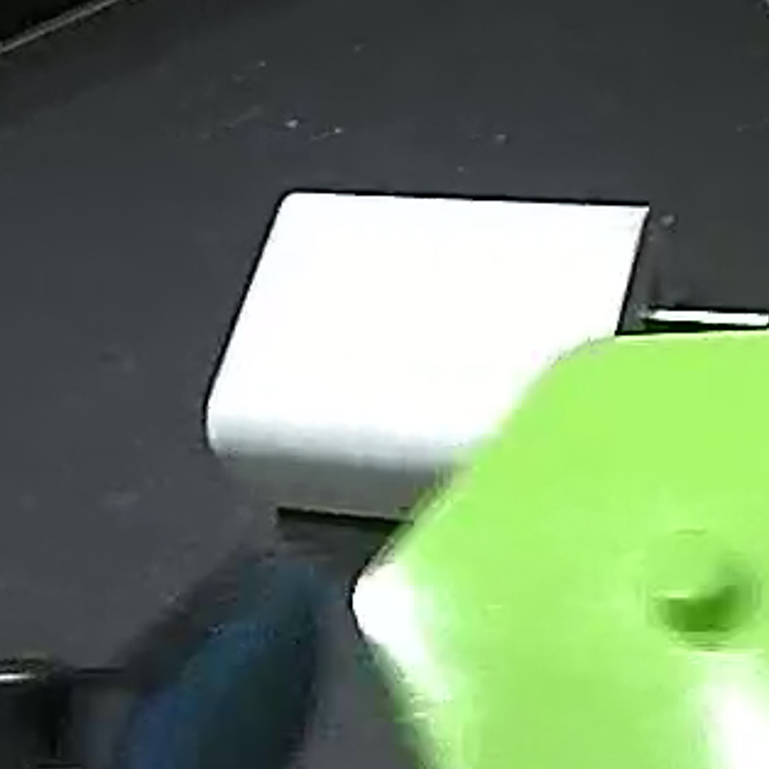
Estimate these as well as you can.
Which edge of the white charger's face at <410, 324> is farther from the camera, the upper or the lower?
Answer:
The upper edge.
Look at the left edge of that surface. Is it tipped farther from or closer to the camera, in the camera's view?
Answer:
Farther from the camera.
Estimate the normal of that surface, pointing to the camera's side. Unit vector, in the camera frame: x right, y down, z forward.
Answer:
[-0.33, -0.52, -0.79]
